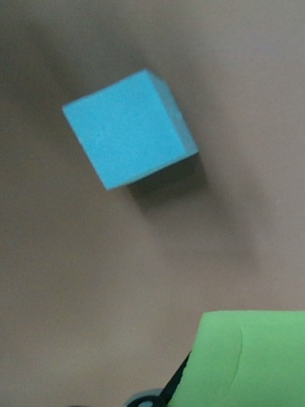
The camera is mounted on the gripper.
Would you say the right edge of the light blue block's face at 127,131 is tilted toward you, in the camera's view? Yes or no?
yes
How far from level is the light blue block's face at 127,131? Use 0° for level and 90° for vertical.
7°
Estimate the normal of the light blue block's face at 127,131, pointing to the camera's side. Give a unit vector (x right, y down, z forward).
(-0.30, 0.14, -0.94)
